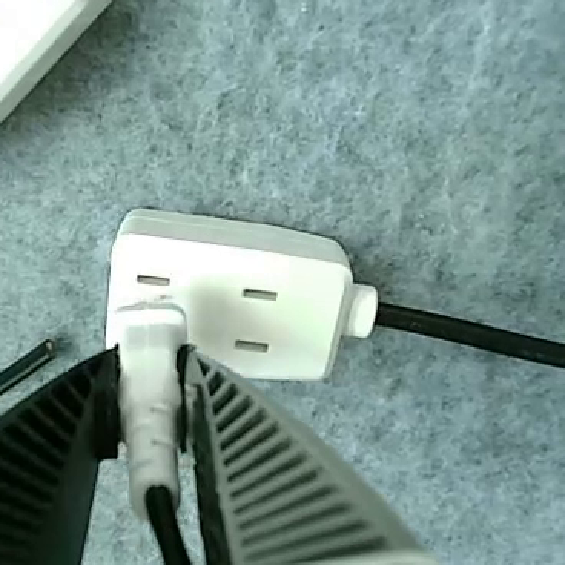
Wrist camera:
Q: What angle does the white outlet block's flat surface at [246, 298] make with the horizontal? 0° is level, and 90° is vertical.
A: 5 degrees
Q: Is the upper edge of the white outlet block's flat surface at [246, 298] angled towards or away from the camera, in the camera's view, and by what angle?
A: towards by 29 degrees
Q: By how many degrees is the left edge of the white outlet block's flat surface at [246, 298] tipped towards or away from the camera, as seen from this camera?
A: towards by 1 degree
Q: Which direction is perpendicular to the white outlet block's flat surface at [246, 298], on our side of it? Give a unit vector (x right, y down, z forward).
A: (0.06, 0.47, -0.88)
